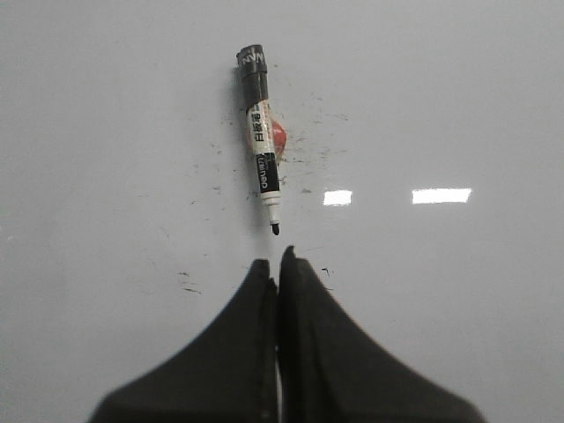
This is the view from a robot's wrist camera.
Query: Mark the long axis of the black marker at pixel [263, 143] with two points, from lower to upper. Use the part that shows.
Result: [276, 234] and [248, 45]
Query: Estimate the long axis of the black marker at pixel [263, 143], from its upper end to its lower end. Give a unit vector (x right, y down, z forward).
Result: (0.14, 0.99, -0.04)
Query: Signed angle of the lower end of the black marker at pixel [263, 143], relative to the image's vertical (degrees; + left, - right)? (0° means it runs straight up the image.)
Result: -8
